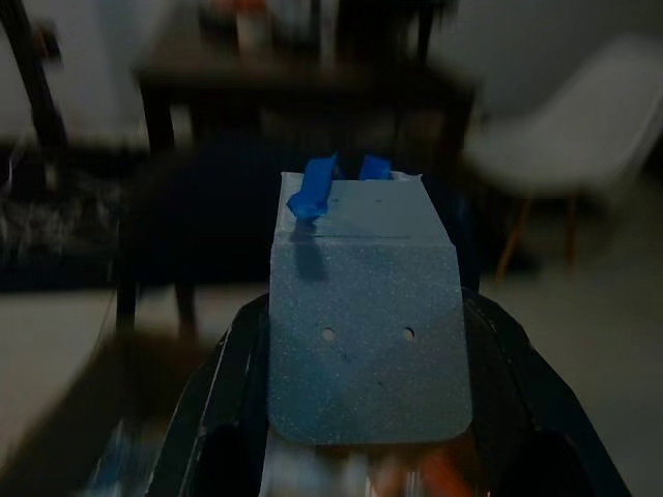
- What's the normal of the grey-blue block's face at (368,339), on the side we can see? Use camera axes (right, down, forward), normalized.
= [0.05, -0.14, -0.99]
